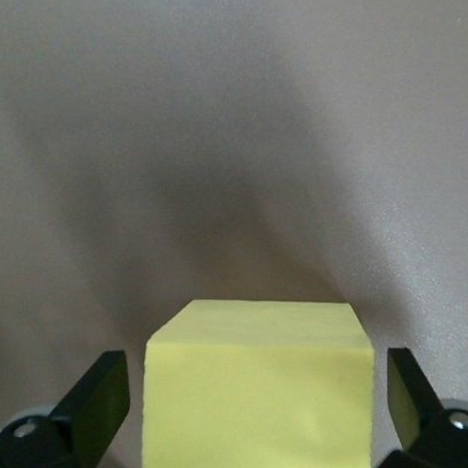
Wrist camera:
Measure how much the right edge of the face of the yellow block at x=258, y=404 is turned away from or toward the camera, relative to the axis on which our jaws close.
toward the camera by 2 degrees

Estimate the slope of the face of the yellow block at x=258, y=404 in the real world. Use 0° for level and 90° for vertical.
3 degrees

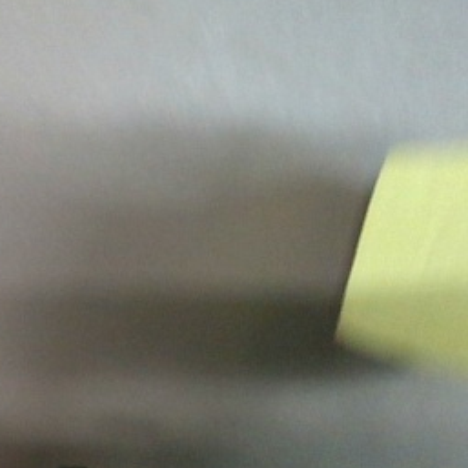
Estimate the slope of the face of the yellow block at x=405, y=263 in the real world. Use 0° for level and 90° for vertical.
89 degrees

